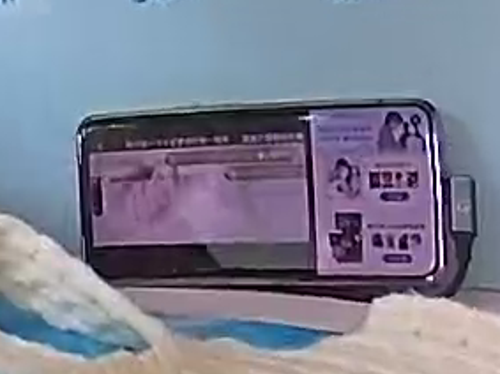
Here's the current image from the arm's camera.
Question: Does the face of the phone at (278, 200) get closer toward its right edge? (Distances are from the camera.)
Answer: Yes

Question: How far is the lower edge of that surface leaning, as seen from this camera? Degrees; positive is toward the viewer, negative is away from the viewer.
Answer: 5

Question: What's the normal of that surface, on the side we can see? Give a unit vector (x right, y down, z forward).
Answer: (-0.24, -0.09, -0.97)

